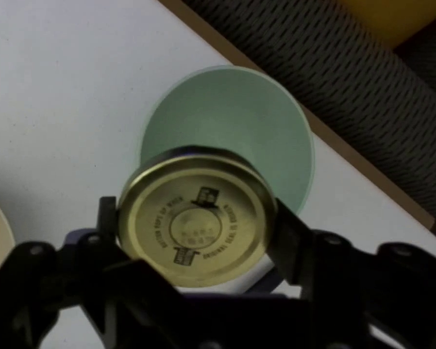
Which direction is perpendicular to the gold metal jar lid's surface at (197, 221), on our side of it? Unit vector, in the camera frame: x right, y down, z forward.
x=0.22, y=0.40, z=-0.89
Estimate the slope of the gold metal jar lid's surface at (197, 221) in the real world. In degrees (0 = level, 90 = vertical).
25 degrees.
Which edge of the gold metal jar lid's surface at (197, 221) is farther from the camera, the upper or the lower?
Lower.
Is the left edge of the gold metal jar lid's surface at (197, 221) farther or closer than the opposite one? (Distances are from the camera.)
Closer.
